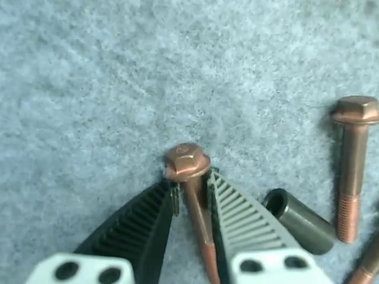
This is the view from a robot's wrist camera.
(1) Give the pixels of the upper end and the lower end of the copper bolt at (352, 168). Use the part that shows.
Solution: (357, 96) and (346, 242)
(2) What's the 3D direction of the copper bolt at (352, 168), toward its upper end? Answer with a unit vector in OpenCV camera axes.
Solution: (-0.14, -0.93, -0.34)
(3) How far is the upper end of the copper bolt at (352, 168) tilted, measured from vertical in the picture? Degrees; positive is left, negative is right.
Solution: -4
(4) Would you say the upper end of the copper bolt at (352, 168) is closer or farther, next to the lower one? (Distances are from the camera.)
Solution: closer
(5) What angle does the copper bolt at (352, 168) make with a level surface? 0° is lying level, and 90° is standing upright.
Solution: 7 deg
